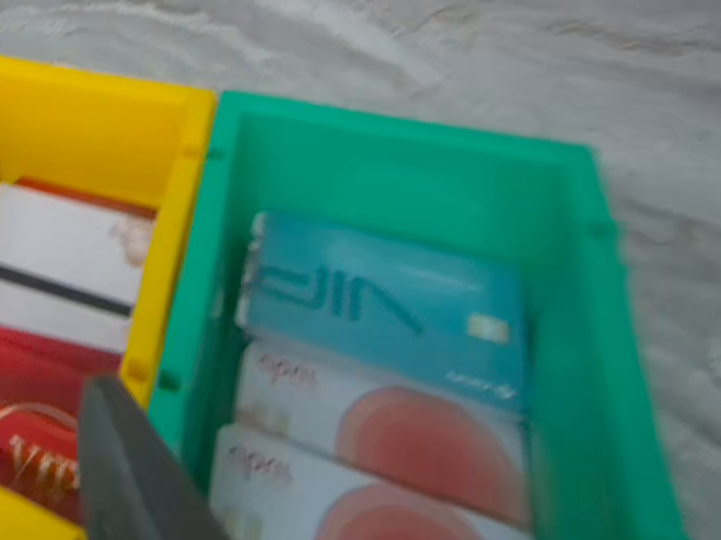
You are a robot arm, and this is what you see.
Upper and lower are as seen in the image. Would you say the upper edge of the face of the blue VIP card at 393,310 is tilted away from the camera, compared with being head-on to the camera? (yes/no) yes
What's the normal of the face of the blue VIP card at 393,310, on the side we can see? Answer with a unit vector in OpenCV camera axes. x=0.15, y=-0.57, z=-0.81
